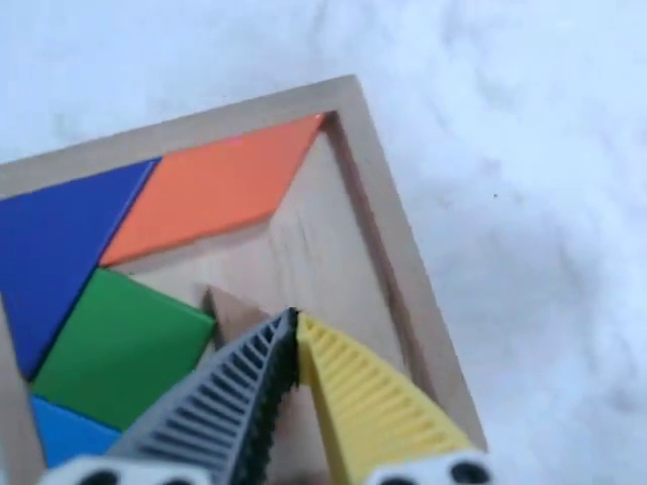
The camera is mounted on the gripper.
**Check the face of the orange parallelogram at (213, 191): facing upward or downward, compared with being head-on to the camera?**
up

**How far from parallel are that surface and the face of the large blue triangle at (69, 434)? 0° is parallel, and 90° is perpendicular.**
3 degrees

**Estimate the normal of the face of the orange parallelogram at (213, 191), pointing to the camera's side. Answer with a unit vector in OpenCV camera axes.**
(0.14, -0.14, -0.98)

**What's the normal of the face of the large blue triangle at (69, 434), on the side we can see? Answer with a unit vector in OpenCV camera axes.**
(0.11, -0.09, -0.99)

